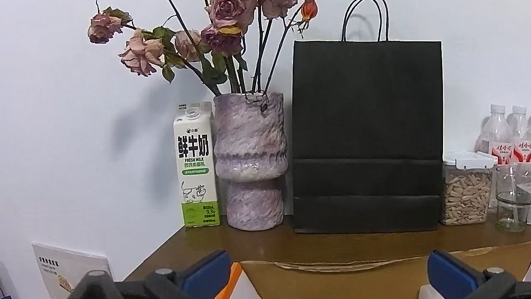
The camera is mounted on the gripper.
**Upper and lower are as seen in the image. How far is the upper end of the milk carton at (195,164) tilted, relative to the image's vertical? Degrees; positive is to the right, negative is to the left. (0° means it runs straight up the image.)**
-4

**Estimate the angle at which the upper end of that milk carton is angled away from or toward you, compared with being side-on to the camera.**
Toward me by 7 deg.

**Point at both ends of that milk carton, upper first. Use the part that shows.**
(193,102) and (201,226)

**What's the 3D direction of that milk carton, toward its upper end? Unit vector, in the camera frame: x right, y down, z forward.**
[-0.04, -1.00, -0.09]

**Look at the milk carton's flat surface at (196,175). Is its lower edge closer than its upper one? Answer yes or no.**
No.

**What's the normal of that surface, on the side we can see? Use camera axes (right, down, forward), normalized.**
[0.02, 0.10, -1.00]

